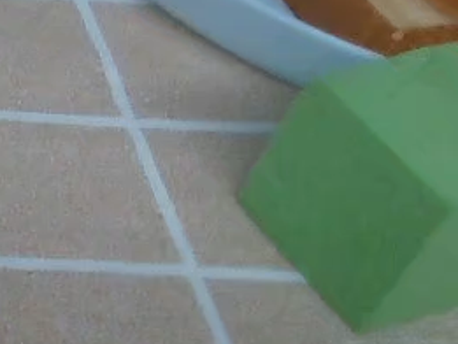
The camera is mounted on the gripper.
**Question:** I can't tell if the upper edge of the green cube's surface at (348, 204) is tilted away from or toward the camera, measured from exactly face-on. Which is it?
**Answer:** Toward the camera.

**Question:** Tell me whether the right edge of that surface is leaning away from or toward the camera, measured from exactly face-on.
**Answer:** Toward the camera.

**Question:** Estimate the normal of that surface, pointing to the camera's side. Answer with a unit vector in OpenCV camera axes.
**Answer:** x=-0.72, y=0.21, z=-0.67

